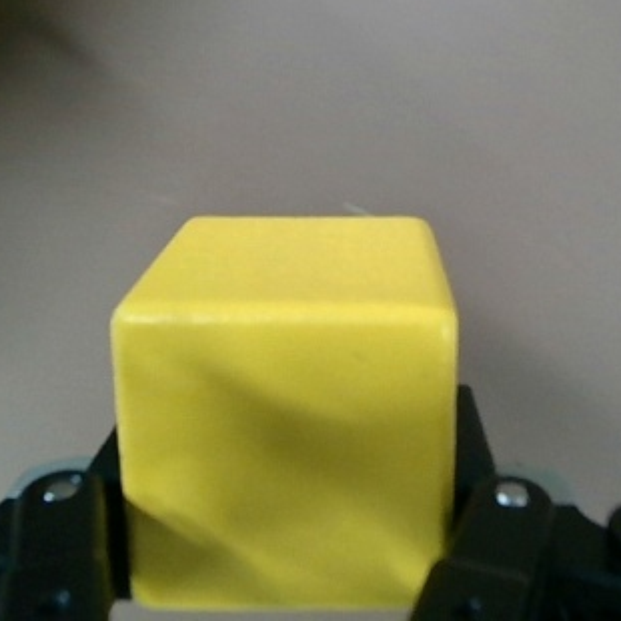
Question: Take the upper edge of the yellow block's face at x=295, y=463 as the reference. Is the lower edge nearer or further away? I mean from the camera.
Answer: Further away.

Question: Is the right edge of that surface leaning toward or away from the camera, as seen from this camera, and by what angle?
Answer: 5 degrees toward the camera.

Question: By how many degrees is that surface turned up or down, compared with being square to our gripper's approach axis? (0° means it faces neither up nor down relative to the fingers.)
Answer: 0 degrees.

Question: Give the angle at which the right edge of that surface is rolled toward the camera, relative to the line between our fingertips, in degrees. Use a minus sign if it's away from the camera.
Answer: 1

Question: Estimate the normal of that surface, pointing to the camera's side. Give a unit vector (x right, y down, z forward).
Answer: [-0.07, 0.33, -0.94]

